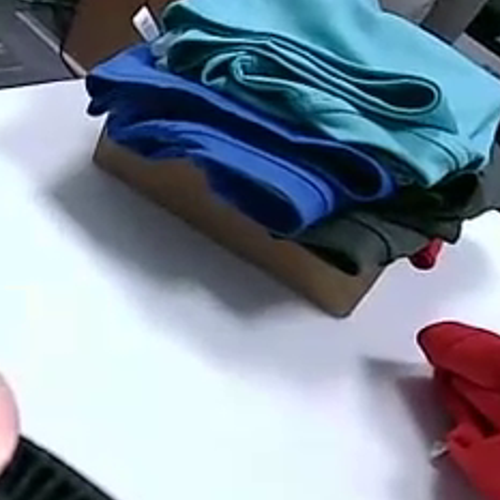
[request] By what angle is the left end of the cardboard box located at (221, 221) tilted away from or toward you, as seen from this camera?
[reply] 4 degrees away
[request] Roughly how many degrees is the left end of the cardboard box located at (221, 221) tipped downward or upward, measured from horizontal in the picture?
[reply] 33 degrees up
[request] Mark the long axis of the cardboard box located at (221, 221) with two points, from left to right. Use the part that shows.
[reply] (97, 140) and (355, 307)
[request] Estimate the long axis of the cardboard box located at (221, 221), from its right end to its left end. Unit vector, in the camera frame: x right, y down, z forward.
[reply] (-0.82, -0.56, 0.02)
